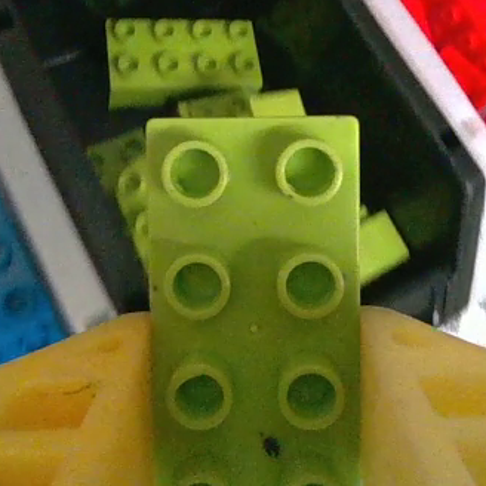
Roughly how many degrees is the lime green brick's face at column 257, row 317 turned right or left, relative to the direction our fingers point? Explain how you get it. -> Normal (right, down, forward): [-0.04, 0.18, -0.98]
Fingers: [0.01, -0.60, 0.80]
Result: 2 degrees left
